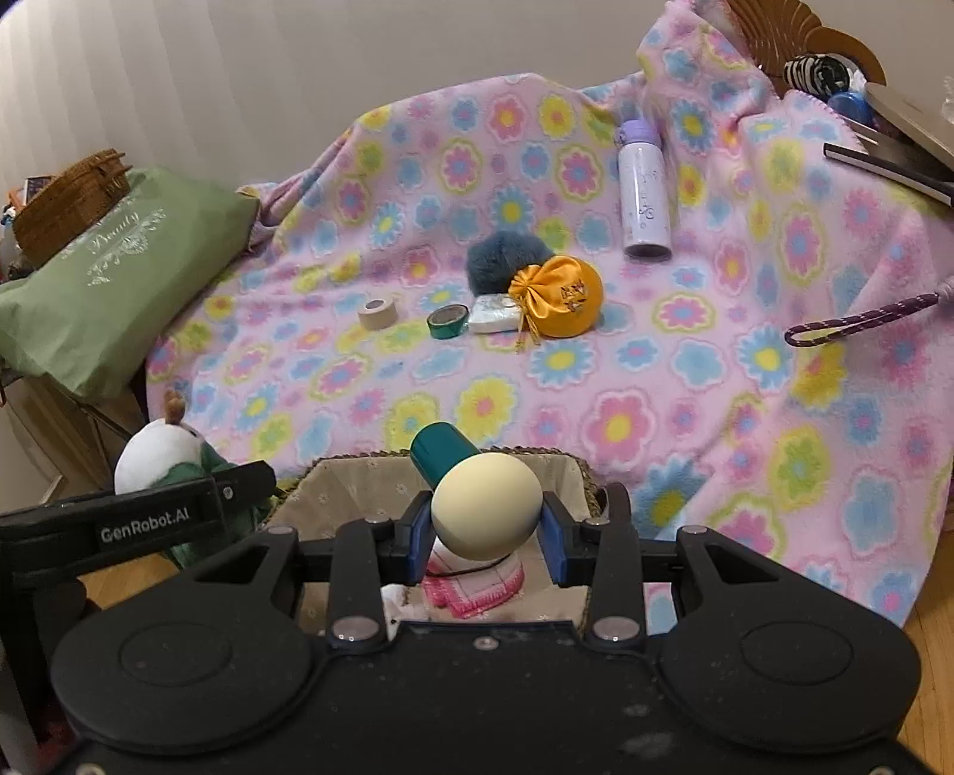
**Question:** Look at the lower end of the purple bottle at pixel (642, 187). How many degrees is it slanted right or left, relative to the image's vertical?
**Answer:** Right by 4 degrees.

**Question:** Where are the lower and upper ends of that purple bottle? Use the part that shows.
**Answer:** (646, 260) and (636, 115)

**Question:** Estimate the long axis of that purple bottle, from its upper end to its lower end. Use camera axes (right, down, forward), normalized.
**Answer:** [-0.05, 1.00, -0.02]

